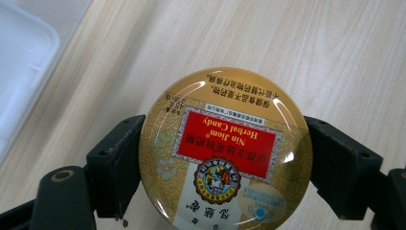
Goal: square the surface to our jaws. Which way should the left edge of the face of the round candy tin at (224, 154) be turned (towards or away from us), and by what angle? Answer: Turn it 1° towards us.
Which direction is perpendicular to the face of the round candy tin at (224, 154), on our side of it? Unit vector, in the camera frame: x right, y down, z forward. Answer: x=-0.01, y=-0.05, z=-1.00
